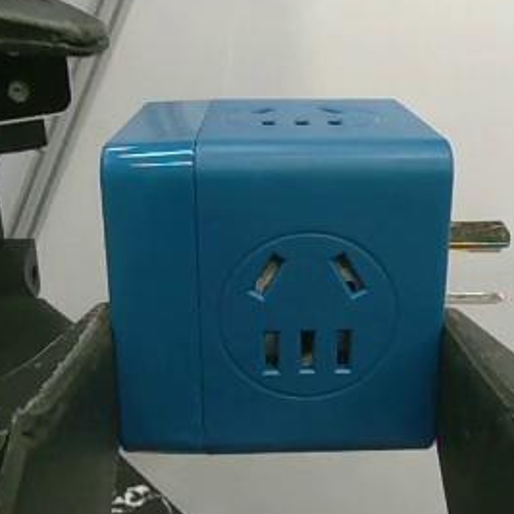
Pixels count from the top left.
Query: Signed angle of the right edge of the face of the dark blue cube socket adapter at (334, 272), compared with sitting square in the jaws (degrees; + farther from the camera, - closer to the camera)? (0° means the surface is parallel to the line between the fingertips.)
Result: 2
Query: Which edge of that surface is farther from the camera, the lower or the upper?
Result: lower
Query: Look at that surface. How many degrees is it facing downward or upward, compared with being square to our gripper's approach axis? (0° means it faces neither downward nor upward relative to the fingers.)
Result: up by 35 degrees
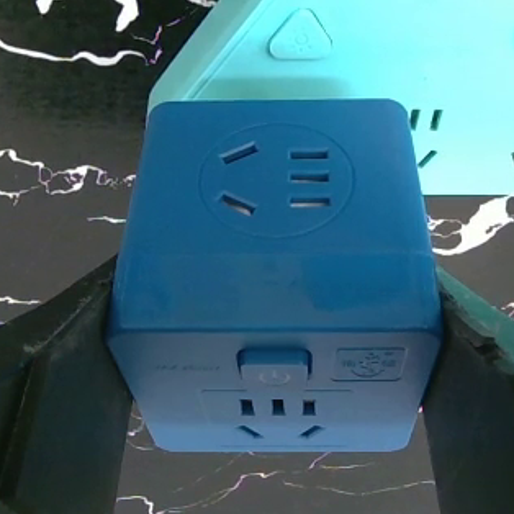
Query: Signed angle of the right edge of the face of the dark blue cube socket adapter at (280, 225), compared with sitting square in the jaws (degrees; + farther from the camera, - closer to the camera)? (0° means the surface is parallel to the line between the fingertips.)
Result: -1
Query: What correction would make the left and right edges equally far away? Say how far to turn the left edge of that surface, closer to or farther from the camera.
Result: turn it closer to the camera by 1 degree
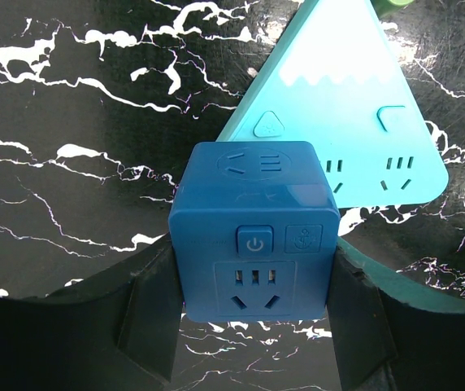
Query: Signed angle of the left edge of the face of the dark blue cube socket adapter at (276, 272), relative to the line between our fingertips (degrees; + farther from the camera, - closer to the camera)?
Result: -1
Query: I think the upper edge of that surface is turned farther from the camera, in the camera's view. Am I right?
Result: no
